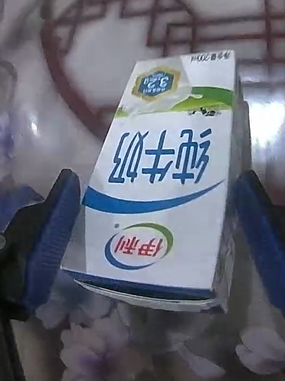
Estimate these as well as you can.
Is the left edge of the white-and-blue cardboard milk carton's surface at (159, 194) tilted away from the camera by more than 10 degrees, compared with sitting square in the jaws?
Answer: Yes
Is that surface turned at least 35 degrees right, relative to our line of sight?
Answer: No
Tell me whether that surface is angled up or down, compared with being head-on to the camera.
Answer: Up
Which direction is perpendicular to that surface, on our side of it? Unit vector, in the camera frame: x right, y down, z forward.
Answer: [-0.36, -0.45, -0.81]
